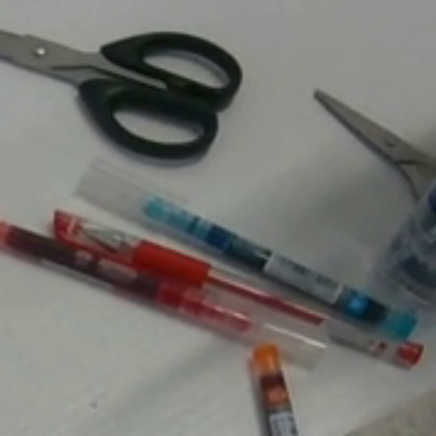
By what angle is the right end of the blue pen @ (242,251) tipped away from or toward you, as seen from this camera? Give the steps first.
Ends: right (412,330); left (83,177)
Axis, left to right (right, down, forward): (0.89, 0.44, -0.13)
Result: 6 deg toward
